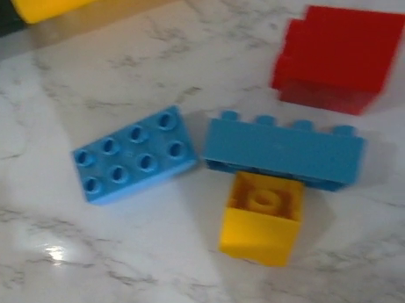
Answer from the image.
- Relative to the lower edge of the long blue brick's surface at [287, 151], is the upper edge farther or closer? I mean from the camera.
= farther
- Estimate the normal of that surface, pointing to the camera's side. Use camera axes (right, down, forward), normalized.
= x=-0.11, y=-0.21, z=-0.97
